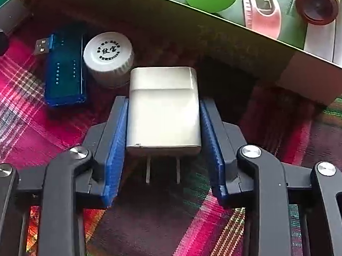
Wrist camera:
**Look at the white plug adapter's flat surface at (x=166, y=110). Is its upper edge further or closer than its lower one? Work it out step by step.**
Normal (right, down, forward): x=0.00, y=-0.25, z=-0.97
Result: further

